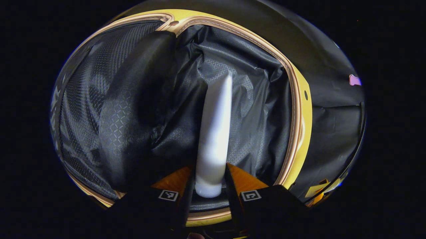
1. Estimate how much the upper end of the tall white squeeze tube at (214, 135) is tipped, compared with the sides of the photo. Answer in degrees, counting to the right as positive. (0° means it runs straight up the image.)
7
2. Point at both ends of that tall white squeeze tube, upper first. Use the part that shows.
(221, 72) and (206, 197)
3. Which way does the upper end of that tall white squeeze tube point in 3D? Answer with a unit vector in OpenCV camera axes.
(0.10, -0.98, 0.14)
